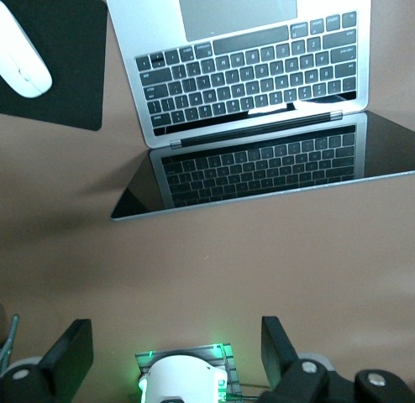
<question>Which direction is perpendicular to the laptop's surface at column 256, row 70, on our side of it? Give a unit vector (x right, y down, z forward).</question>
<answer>[0.00, 0.44, -0.90]</answer>
